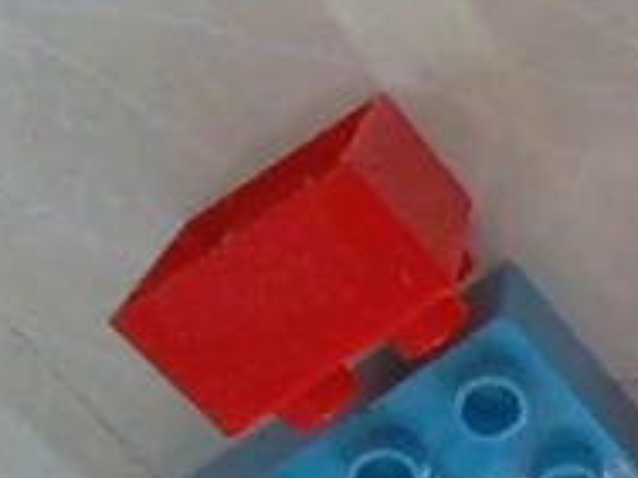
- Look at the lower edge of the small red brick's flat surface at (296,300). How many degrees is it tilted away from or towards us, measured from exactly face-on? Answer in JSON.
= {"direction": "away", "degrees": 22}
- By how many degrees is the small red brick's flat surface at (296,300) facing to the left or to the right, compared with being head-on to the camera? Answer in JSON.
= {"direction": "left", "degrees": 11}
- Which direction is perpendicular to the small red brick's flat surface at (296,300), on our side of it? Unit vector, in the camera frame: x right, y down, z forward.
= (-0.17, 0.32, -0.93)
